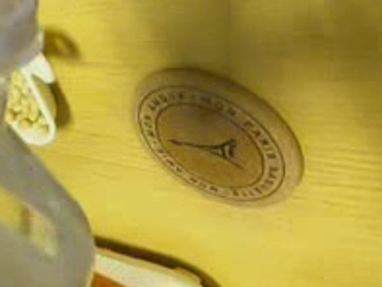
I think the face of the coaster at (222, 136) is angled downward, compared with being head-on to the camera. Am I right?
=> Yes
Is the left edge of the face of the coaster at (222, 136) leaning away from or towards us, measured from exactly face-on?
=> Away from us
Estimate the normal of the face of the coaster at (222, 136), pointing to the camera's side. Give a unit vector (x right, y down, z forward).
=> x=-0.48, y=0.67, z=-0.56
